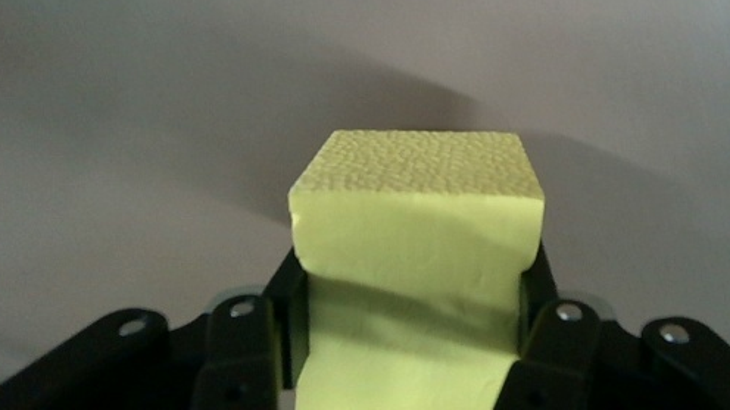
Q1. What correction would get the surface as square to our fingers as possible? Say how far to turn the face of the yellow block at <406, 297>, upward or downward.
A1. turn it 5 deg upward

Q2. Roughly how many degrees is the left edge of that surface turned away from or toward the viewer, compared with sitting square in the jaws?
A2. 2 deg toward the viewer

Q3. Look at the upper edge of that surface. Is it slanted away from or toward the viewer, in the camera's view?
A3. toward the viewer

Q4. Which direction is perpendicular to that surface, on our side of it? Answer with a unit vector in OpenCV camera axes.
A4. [-0.11, 0.41, -0.90]

